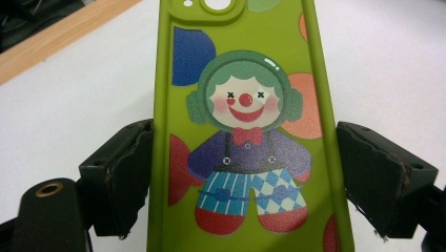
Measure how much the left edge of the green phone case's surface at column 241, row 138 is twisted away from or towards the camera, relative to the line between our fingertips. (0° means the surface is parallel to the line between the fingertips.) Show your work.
Normal (right, down, forward): [0.02, -0.23, -0.97]
Line between the fingertips: [1.00, 0.00, 0.00]
Result: 1° towards
